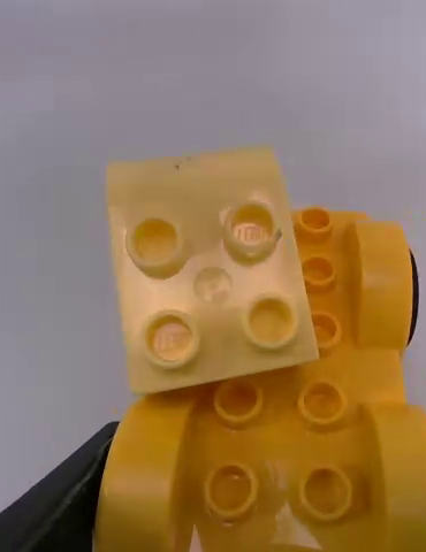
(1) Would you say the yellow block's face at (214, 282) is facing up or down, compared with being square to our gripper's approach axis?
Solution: up
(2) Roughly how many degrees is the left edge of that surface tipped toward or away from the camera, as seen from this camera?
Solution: away from the camera by 4°
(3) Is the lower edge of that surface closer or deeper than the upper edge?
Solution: closer
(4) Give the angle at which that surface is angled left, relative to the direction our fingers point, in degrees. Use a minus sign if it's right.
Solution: -6
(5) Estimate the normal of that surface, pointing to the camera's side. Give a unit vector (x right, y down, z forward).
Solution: [-0.07, -0.27, -0.96]
